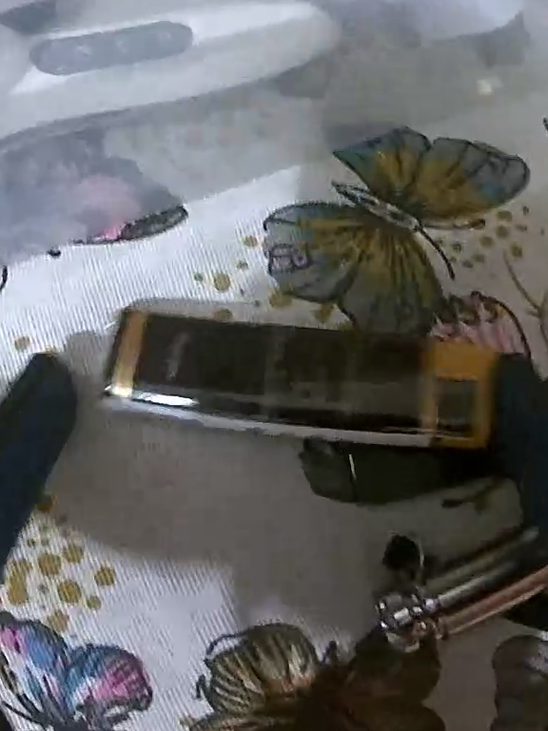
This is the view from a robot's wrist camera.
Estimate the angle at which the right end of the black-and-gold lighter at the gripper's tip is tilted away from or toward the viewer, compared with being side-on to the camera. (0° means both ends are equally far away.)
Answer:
Toward by 1°.
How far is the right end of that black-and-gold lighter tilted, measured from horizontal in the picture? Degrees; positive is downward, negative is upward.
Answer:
7
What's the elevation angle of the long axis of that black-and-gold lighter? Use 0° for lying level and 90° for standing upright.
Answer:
6°.
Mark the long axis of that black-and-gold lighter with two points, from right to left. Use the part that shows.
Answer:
(495,400) and (109,353)
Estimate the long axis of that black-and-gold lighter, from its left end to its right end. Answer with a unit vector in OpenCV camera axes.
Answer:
x=0.99, y=0.13, z=-0.07
